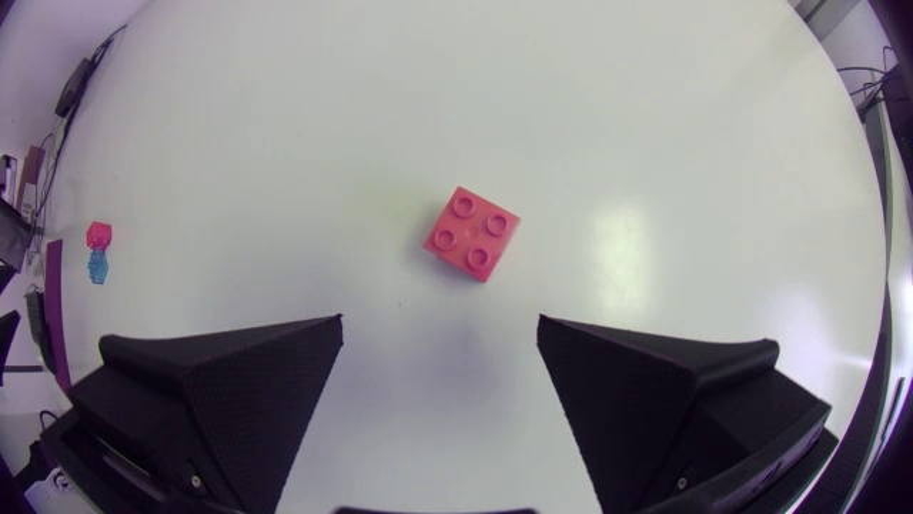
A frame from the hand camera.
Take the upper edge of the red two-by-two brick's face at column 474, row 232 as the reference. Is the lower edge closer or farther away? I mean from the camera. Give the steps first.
Normal (right, down, forward): x=-0.15, y=-0.10, z=-0.98
Result: Closer.
